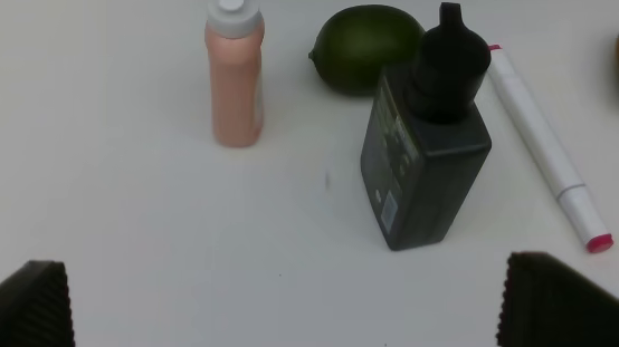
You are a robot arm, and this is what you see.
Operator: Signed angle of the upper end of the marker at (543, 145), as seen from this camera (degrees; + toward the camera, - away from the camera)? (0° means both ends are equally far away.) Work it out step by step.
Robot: Ends: upper (488, 47); lower (601, 252)
Axis, lower to upper (right, down, forward): (-0.25, -0.84, 0.48)
Result: -25
